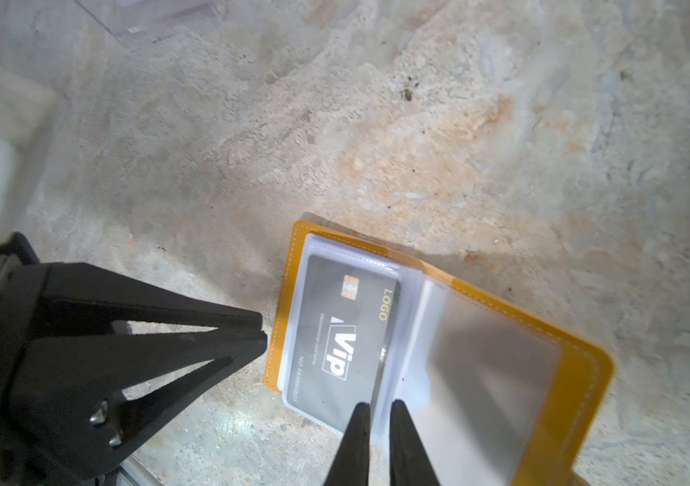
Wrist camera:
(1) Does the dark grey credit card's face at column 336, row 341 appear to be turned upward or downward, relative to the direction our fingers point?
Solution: Up.
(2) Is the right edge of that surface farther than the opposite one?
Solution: No.
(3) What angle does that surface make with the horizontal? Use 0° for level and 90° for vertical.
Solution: 0°.
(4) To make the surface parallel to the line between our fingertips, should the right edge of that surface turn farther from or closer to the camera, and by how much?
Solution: Turn it 22° farther from the camera.
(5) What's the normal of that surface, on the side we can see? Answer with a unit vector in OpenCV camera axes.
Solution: [-0.46, 0.02, -0.89]
